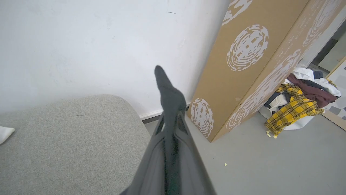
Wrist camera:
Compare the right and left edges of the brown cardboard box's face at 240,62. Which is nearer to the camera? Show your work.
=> Normal (right, down, forward): (-0.84, 0.23, -0.50)
Result: Right
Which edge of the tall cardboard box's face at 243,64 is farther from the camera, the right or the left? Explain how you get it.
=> Normal (right, down, forward): (-0.84, 0.23, -0.50)
Result: Left
